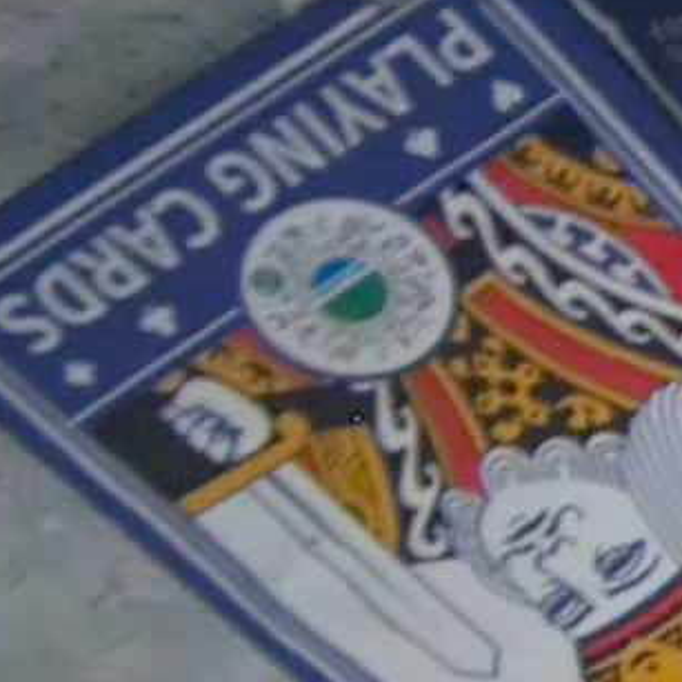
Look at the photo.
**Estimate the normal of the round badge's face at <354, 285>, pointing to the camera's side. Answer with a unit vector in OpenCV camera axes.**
(-0.53, 0.30, -0.79)

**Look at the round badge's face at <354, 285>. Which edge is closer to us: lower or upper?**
upper

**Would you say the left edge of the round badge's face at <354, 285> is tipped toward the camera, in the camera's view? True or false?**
false

